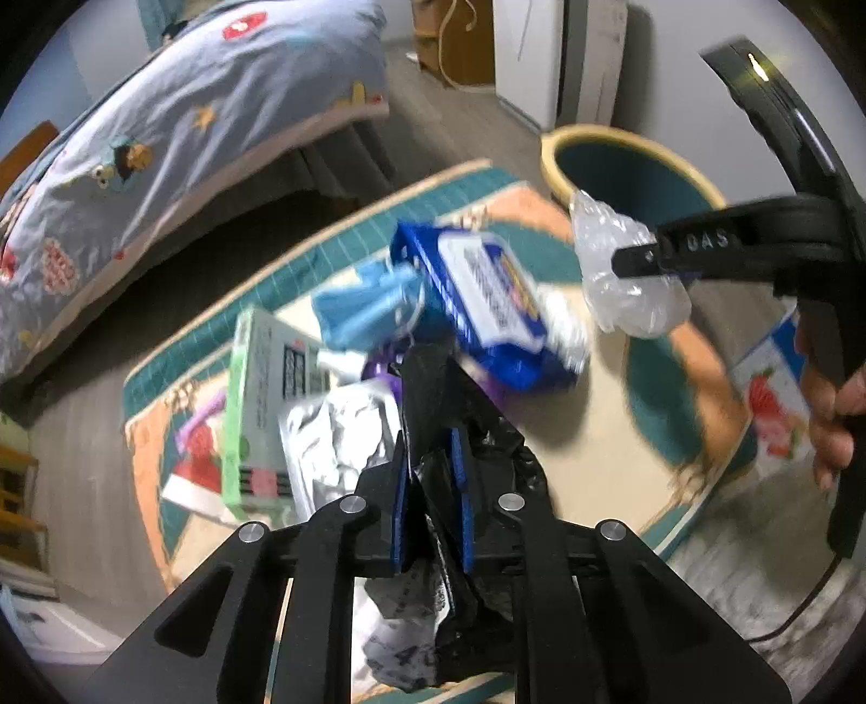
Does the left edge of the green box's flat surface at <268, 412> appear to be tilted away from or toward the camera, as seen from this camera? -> toward
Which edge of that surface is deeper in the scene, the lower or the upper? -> upper
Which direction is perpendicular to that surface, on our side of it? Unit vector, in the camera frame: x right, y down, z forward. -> x=0.82, y=-0.36, z=-0.45
